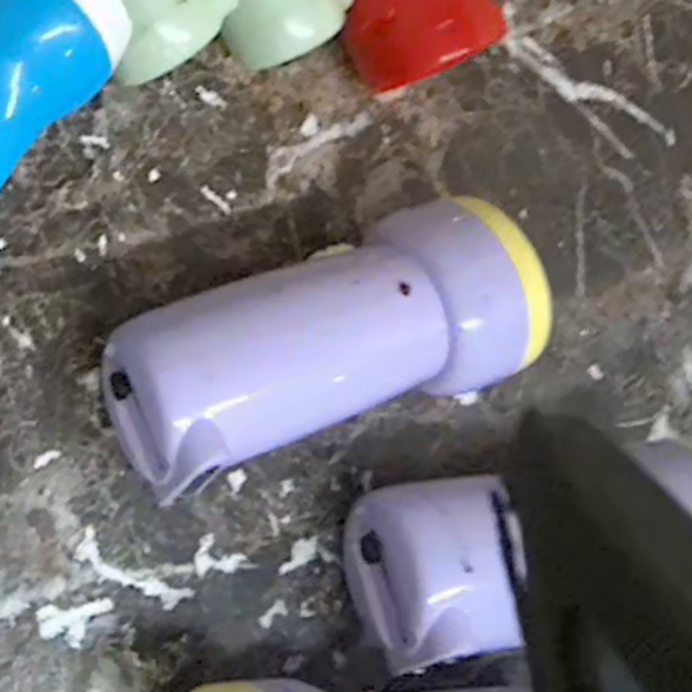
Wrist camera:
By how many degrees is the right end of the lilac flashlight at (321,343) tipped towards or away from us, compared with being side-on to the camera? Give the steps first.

Ends: right (538,258); left (112,426)
Axis, left to right (right, down, forward): x=0.75, y=-0.30, z=0.58
Result: 36 degrees away from us

